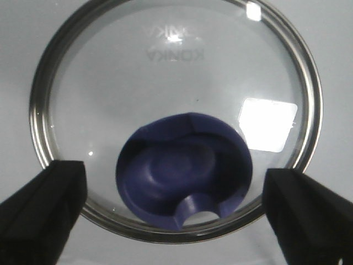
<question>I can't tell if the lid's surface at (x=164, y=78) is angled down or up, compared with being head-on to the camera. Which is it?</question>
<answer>Down.</answer>
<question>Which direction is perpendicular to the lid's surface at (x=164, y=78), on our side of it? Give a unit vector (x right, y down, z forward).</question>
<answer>[0.03, 0.39, -0.92]</answer>
